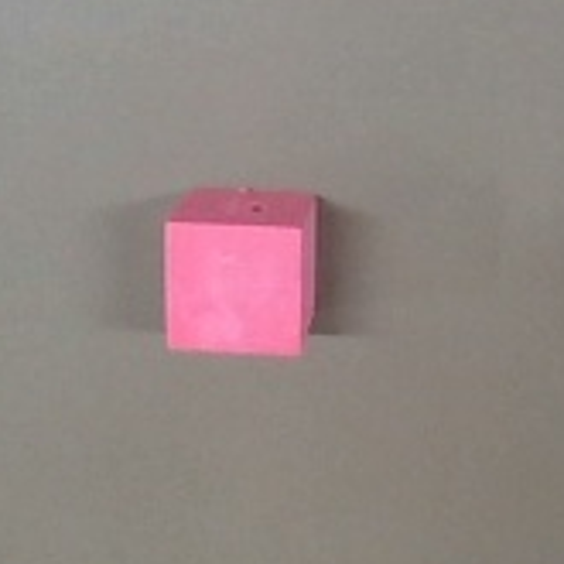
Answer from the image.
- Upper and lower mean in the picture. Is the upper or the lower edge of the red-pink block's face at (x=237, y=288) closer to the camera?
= the upper edge
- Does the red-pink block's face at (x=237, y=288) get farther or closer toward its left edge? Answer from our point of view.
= farther
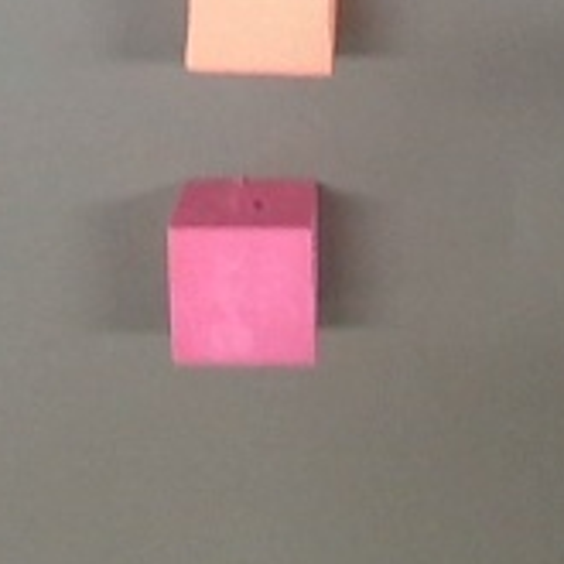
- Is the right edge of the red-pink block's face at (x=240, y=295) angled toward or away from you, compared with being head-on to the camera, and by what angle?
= toward me by 5°
